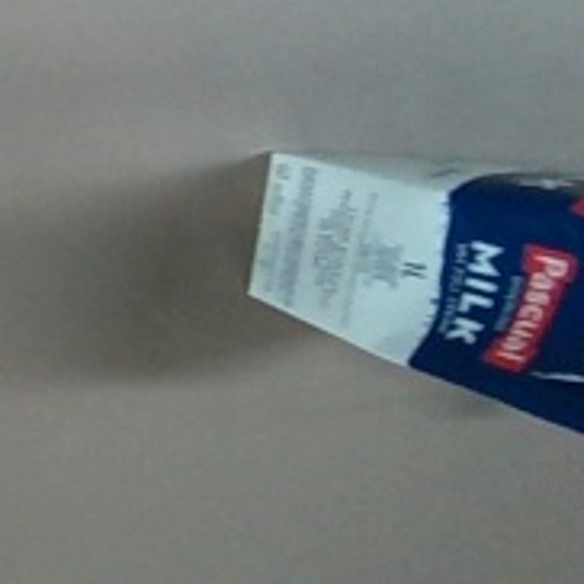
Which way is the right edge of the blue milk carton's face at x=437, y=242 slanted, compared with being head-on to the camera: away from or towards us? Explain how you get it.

Normal (right, down, forward): [-0.75, -0.07, -0.65]
Result: Towards

